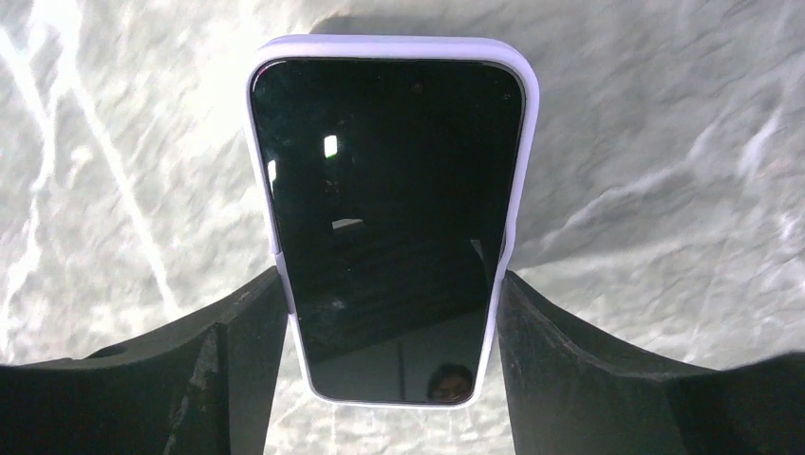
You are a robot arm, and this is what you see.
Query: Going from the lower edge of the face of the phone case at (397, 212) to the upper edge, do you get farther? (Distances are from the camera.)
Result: No
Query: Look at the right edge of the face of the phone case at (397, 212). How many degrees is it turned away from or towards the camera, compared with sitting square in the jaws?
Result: Towards by 2°
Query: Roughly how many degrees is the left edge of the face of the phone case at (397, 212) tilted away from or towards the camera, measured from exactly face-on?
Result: Away by 4°
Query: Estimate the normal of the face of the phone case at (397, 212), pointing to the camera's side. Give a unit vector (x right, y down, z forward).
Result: [-0.05, 0.54, -0.84]
